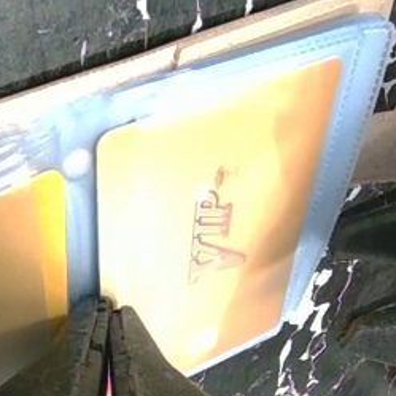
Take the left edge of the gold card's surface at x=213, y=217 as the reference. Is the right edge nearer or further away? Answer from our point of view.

further away

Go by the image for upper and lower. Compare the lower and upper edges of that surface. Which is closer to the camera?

upper

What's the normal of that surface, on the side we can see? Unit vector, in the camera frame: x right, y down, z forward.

x=0.55, y=0.57, z=-0.60

